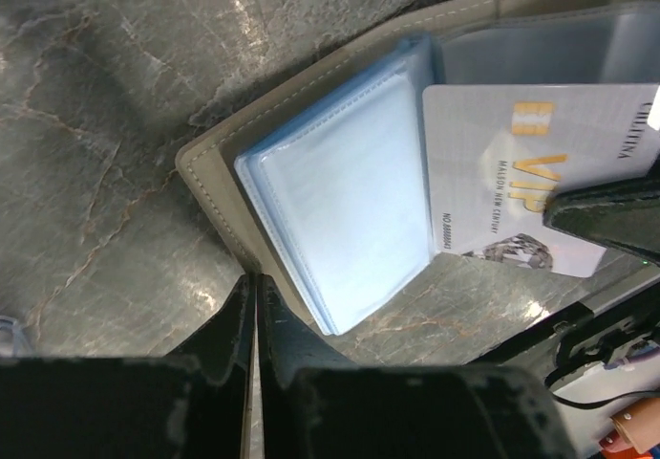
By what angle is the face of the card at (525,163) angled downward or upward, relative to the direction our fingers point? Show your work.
Normal (right, down, forward): (-0.36, 0.75, -0.56)
Fingers: (-0.11, -0.77, 0.63)
Result: 6° down

